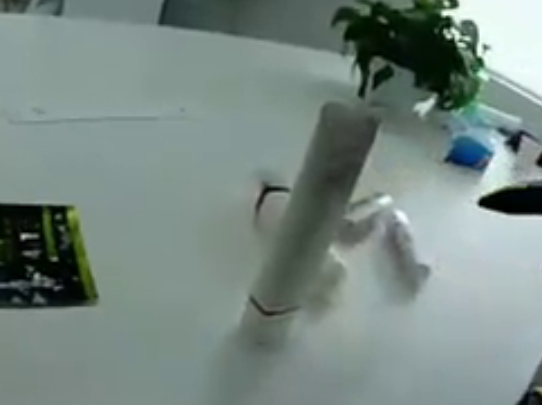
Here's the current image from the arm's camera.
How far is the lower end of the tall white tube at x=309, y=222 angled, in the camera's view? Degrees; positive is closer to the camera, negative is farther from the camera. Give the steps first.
Ends: lower x=257, y=338; upper x=357, y=104
Axis, upper to lower (right, down, forward): [-0.31, 0.84, 0.45]
Result: -30
